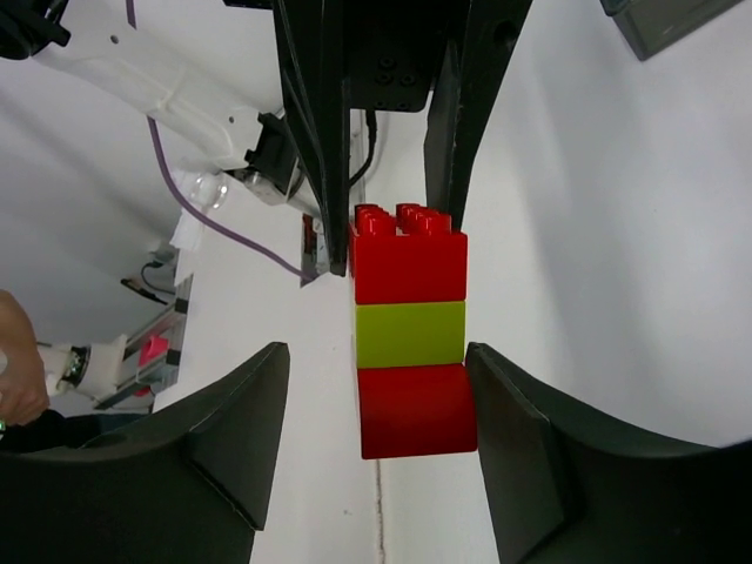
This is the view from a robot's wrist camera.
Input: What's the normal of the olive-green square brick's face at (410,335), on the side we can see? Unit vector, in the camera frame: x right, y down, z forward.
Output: [0.10, 0.17, -0.98]
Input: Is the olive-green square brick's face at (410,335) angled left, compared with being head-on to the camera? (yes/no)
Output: no
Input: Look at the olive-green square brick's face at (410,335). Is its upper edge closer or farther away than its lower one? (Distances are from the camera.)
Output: closer
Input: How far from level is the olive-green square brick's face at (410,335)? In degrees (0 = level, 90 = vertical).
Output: 60 deg
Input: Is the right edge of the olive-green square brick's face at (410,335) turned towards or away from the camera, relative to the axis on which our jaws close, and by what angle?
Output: away by 6 deg
